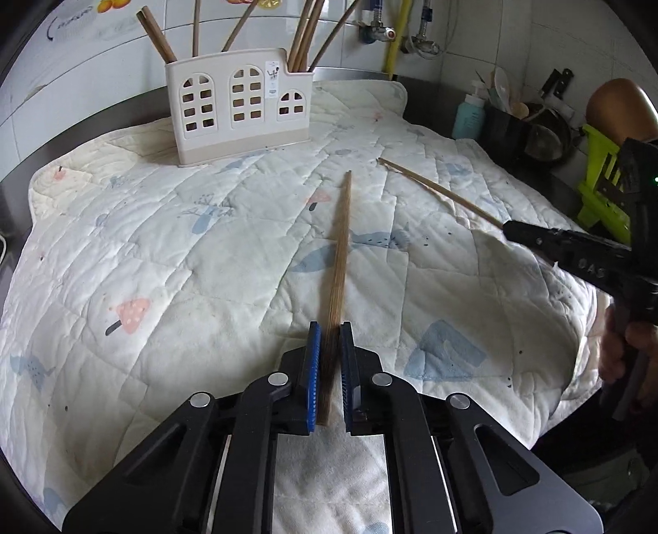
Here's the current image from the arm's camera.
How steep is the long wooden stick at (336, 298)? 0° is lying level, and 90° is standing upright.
0°.
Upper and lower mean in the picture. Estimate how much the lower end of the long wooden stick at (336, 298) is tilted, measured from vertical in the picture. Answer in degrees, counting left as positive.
6
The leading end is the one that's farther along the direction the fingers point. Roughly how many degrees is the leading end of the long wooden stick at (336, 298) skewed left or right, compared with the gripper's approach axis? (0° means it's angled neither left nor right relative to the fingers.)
7° right.
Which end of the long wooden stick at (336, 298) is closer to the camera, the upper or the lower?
Lower.
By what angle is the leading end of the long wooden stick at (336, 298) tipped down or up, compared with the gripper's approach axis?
31° up.
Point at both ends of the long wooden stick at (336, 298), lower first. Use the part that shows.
(321, 425) and (349, 170)
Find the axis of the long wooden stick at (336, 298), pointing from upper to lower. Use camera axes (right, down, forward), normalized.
(-0.11, 0.72, -0.69)
